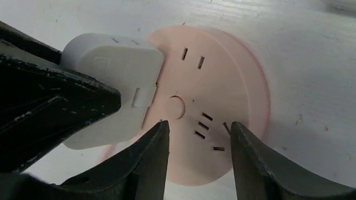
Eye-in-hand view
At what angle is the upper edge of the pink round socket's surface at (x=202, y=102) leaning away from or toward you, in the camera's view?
toward by 10 deg
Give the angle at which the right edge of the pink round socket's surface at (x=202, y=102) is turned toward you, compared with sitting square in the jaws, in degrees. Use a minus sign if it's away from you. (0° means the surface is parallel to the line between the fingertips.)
33
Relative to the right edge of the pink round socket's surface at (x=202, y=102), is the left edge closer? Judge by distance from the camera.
no
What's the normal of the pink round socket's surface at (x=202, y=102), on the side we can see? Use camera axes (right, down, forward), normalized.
(-0.62, 0.13, -0.77)
